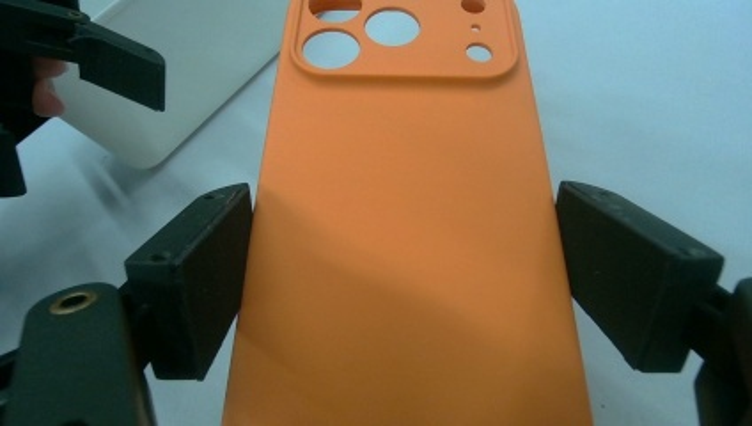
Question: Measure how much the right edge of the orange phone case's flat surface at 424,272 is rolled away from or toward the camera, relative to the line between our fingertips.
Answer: 3 degrees toward the camera

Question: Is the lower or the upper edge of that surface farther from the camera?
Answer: the upper edge

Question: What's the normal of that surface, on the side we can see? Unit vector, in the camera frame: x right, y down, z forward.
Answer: x=-0.05, y=-0.32, z=-0.95

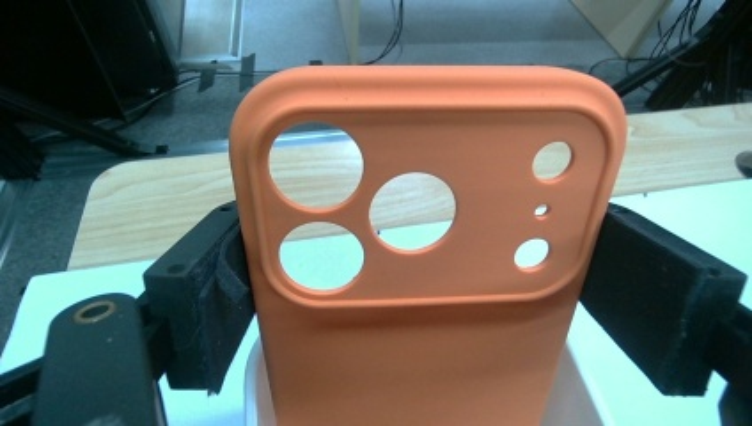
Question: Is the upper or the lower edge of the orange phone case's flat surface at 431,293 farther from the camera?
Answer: the lower edge

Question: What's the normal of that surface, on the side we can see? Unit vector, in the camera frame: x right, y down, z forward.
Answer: x=0.06, y=0.41, z=-0.91

